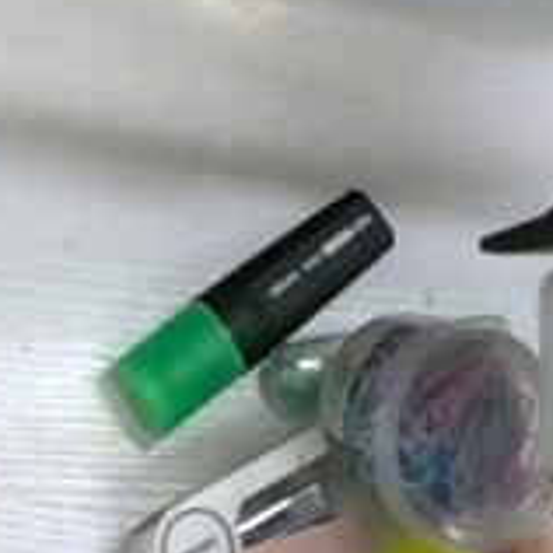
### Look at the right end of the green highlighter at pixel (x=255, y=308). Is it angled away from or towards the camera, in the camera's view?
away from the camera

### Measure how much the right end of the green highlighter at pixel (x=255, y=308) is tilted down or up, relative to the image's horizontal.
38° up

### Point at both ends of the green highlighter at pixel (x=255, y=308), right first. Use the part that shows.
(x=377, y=213) and (x=126, y=408)

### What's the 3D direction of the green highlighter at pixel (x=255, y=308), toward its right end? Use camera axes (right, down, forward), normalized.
x=0.71, y=-0.51, z=0.49

